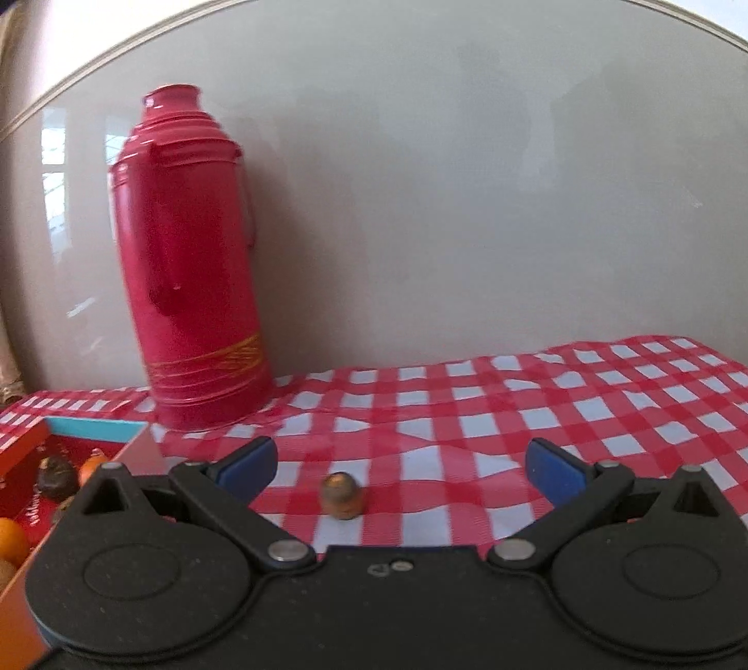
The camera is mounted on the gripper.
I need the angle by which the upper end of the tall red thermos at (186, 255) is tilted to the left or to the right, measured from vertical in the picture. 6° left.
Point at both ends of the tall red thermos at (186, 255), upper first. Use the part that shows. (183, 83) and (218, 426)
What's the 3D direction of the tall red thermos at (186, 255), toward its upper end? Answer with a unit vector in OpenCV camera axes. [-0.05, -0.95, -0.30]
